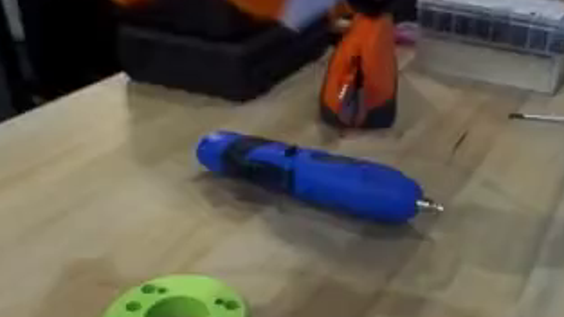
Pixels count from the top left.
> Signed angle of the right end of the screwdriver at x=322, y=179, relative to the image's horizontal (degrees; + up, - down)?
-15
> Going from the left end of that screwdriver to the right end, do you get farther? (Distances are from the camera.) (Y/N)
N
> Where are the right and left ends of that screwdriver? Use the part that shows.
x=442, y=211 and x=196, y=146
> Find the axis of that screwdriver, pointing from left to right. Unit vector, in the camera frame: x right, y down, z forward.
[0.84, 0.20, -0.50]
